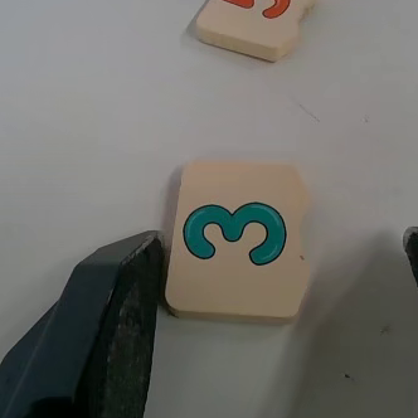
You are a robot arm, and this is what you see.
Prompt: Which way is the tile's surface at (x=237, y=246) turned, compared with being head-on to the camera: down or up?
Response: Up.

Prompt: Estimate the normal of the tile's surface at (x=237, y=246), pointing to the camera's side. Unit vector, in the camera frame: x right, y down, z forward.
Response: [-0.02, -0.48, -0.88]

